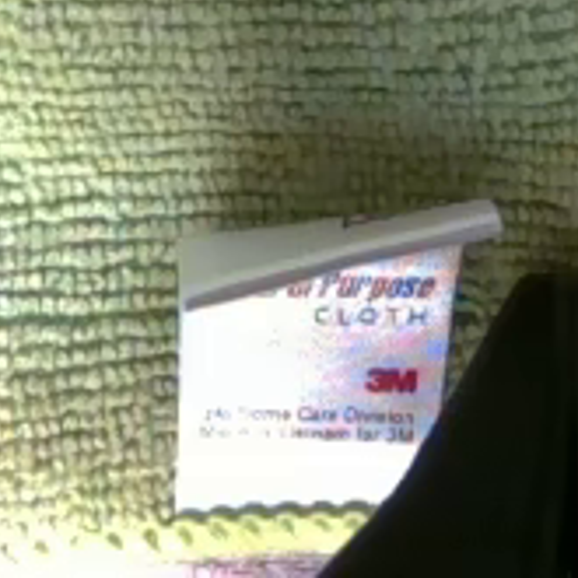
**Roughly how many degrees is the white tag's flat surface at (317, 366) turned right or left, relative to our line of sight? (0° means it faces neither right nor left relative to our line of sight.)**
left by 3°

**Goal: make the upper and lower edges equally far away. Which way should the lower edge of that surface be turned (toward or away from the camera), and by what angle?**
turn it toward the camera by 35°

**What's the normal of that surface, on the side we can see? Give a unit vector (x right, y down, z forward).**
(-0.07, 0.53, -0.85)

